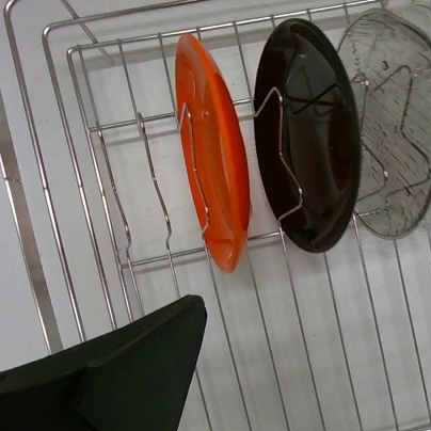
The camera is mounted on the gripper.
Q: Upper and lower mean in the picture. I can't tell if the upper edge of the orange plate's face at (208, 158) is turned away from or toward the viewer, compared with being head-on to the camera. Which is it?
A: Toward
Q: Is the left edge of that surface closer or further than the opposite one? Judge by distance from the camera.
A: Further
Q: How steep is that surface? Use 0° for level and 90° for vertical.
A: 70°
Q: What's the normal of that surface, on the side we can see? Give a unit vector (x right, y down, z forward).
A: [-0.96, 0.19, -0.19]
